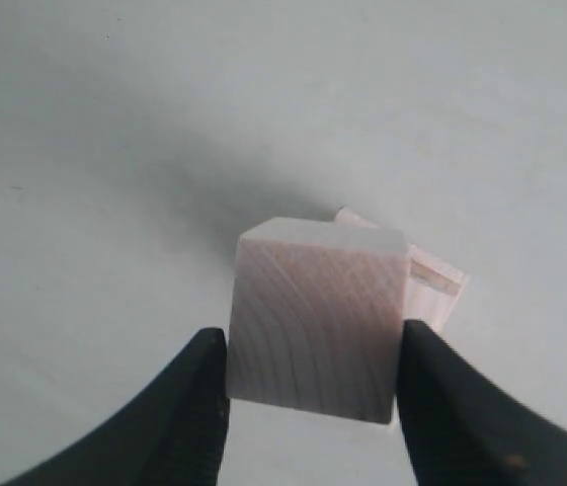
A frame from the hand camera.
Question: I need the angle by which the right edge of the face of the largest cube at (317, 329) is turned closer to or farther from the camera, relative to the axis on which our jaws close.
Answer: 11° closer

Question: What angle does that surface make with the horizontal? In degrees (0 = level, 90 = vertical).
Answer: 7°

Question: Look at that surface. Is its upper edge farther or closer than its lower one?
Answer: closer

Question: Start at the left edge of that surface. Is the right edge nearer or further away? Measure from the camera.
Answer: nearer

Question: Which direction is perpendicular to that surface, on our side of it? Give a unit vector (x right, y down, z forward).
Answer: x=-0.21, y=0.09, z=-0.97

